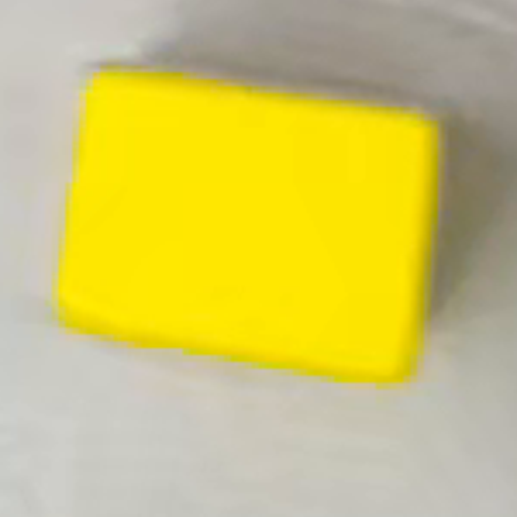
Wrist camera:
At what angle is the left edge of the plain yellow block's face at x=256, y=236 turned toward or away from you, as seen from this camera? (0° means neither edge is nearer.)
away by 4 degrees
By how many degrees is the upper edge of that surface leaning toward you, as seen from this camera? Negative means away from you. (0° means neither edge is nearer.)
4
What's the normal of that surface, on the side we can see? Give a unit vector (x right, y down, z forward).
[-0.08, 0.08, -0.99]
